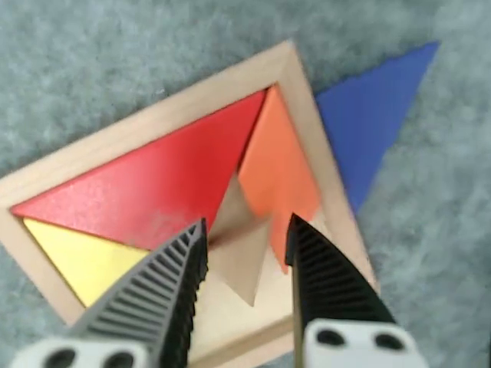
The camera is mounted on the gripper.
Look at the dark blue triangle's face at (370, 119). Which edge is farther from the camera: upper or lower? The lower edge
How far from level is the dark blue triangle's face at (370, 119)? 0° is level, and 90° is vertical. 1°
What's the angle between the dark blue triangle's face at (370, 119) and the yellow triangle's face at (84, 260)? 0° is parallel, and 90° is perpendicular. 1°
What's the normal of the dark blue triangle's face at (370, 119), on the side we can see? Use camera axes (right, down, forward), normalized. (0.00, 0.46, -0.89)
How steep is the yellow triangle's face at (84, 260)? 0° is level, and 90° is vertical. 1°
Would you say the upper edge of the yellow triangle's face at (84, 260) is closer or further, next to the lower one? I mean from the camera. Closer
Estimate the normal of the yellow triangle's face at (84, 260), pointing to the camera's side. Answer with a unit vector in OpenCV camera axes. (0.02, 0.45, -0.89)
